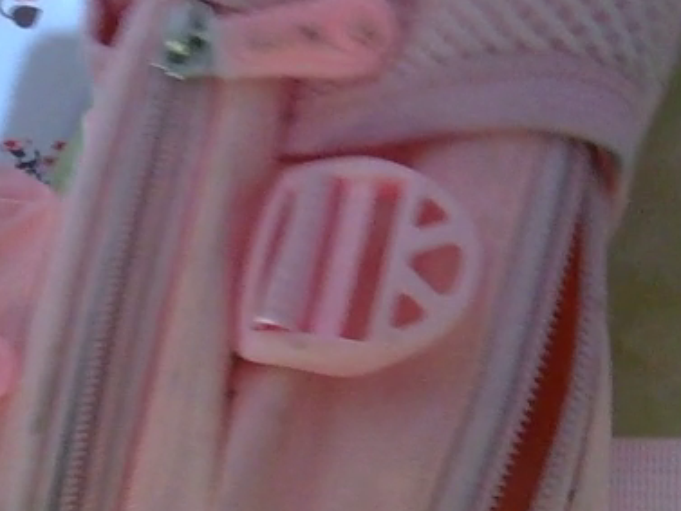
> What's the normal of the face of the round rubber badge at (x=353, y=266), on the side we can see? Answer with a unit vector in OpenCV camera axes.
[-0.10, -0.30, -0.95]
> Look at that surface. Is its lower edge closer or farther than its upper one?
Closer
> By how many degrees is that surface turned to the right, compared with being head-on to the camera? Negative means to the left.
-5
